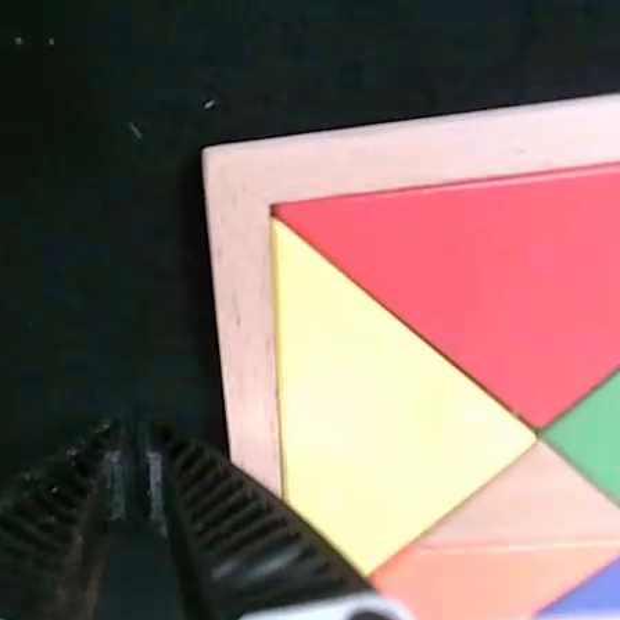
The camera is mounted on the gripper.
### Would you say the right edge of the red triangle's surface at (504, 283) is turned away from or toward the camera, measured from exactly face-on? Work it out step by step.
Normal (right, down, forward): (0.16, 0.39, -0.91)
Result: Away from the camera.

